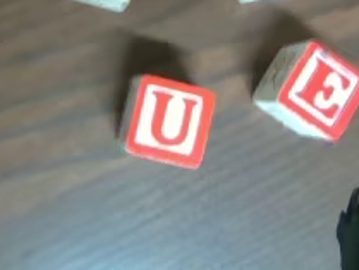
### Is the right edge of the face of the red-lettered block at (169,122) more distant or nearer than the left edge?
more distant

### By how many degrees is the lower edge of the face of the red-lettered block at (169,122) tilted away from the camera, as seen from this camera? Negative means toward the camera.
2

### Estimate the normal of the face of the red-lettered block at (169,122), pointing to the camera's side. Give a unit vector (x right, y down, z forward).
[0.20, 0.05, -0.98]

